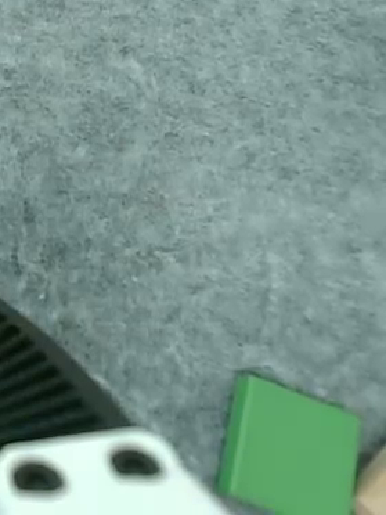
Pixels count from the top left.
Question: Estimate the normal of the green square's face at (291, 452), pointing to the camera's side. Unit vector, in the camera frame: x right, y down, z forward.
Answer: (0.39, -0.28, -0.88)

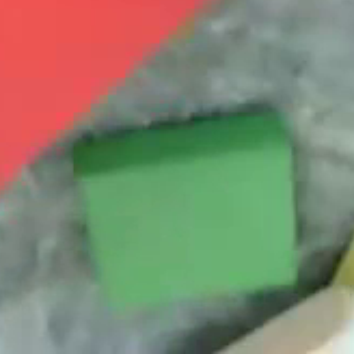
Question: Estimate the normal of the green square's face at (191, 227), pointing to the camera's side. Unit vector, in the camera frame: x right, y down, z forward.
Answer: (0.17, 0.72, -0.68)

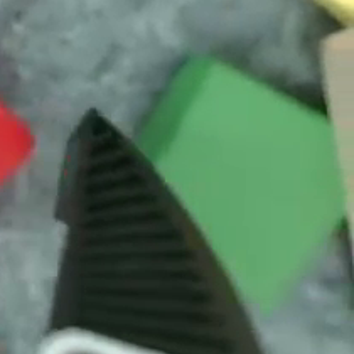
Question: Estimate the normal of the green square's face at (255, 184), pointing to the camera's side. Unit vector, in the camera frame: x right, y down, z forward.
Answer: (0.42, 0.46, -0.78)

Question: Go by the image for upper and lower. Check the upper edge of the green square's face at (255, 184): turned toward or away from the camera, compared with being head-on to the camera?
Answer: Toward.

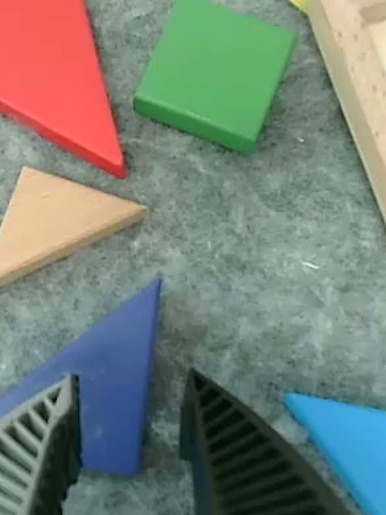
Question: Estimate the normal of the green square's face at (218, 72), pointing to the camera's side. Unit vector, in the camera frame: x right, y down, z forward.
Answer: (0.08, -0.32, -0.94)

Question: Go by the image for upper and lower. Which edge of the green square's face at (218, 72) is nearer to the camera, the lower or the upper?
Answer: Lower.

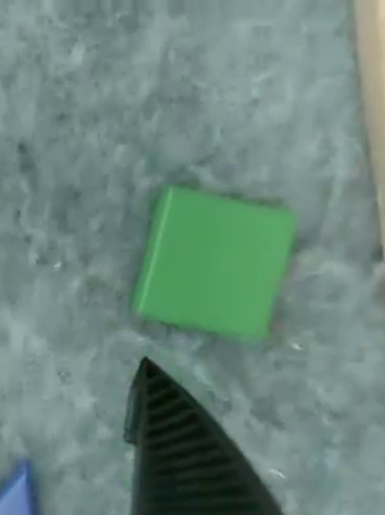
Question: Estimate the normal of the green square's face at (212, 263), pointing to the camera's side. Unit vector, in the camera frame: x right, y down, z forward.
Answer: (0.28, 0.03, -0.96)

